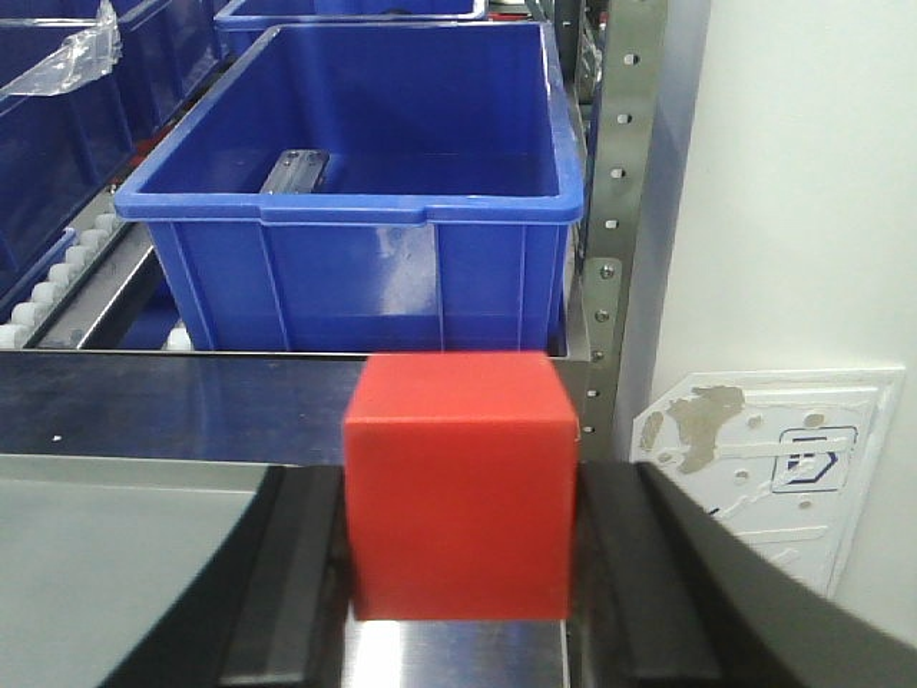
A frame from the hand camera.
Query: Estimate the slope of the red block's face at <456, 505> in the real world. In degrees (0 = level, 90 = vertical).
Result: 87 degrees
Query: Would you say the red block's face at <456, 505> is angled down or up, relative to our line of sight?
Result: down
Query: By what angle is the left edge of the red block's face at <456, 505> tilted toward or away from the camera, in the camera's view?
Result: 4 degrees toward
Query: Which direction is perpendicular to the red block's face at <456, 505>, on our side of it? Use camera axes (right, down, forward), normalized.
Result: x=0.05, y=0.46, z=-0.89
